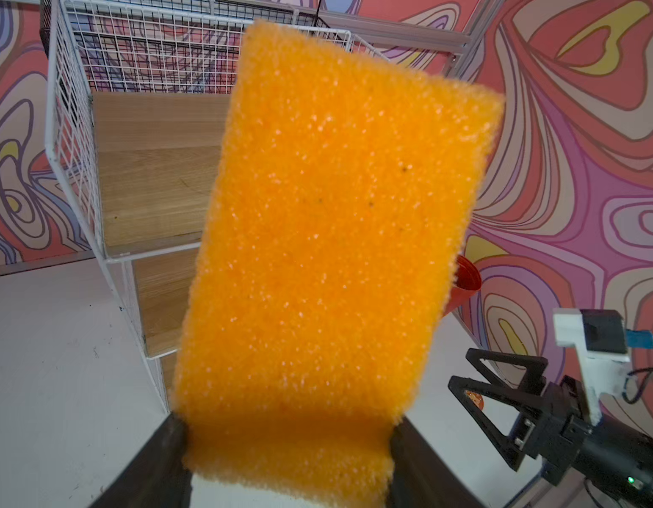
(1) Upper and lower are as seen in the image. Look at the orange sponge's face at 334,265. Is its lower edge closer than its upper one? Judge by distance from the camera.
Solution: No
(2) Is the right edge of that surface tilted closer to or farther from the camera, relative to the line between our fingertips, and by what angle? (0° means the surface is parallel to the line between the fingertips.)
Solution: 1° closer
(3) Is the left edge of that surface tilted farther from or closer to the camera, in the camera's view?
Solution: Closer
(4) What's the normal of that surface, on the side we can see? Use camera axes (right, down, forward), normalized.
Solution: [0.14, 0.10, -0.98]
